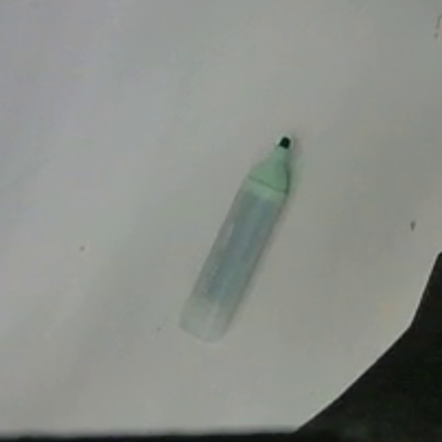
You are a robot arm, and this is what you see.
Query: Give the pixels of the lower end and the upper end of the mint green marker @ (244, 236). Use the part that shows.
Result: (197, 338) and (289, 138)
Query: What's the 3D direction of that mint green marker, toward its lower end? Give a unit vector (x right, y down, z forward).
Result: [-0.40, 0.91, 0.13]
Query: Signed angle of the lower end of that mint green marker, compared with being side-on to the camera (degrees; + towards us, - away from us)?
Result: -8
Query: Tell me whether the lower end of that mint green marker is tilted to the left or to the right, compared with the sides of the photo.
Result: left
